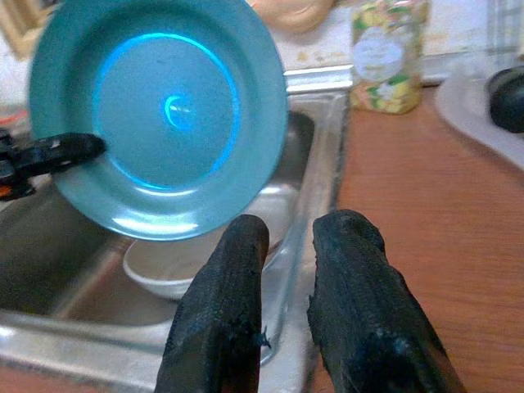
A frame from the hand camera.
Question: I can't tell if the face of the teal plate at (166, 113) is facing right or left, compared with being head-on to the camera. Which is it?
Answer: left

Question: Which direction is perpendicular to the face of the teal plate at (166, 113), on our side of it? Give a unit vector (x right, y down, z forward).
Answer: (-0.17, 0.22, -0.96)

